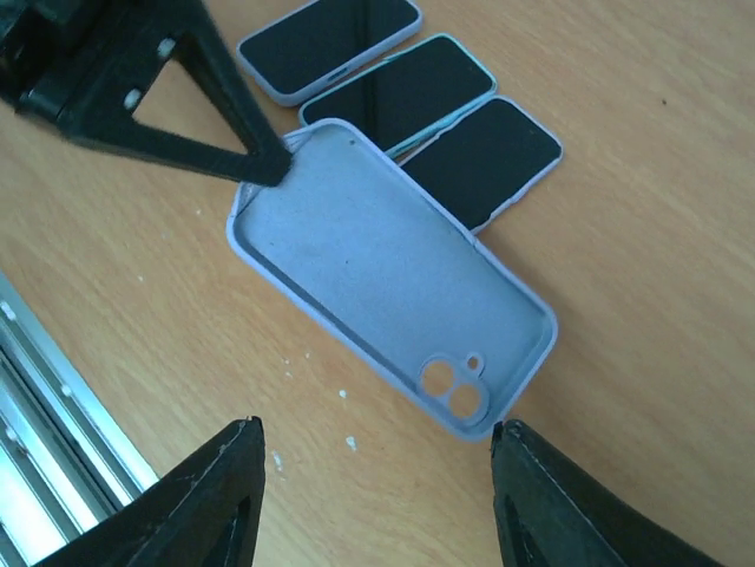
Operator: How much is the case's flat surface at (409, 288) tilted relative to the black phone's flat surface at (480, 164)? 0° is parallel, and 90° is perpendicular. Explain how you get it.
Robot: Normal (right, down, forward): (0.17, -0.05, -0.98)
Other normal: (0.03, -0.34, -0.94)
Result: 19°.
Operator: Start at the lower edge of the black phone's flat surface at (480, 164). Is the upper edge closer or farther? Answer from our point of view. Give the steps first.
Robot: Normal (right, down, forward): (0.03, -0.34, -0.94)
Result: Farther.
